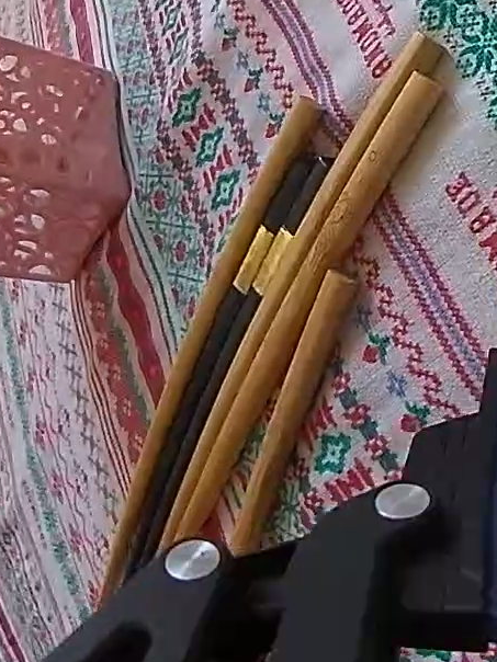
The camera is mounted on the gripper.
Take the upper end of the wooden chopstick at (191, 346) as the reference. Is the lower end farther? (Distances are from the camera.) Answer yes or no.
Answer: Yes.
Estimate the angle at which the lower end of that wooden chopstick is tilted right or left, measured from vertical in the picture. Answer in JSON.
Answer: {"direction": "left", "degrees": 22}
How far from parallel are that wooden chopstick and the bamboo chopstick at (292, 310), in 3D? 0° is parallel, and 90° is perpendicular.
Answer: 2 deg.
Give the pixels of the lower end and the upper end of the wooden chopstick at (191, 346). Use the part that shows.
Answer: (103, 602) and (310, 99)
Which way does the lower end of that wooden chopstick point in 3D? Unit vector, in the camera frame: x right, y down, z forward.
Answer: [-0.39, 0.78, 0.48]
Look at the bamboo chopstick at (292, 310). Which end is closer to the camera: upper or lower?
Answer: Upper.
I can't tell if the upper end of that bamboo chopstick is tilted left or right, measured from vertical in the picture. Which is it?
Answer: Right.
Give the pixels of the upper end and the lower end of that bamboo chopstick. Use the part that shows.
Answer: (425, 75) and (177, 551)
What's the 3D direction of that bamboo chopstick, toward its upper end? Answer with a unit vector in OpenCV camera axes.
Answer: [0.39, -0.77, -0.50]
